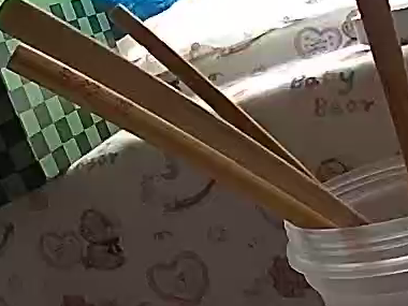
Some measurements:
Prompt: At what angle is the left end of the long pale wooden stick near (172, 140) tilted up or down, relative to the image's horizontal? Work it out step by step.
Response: Ends: left (11, 54); right (331, 233)
Result: up by 29°

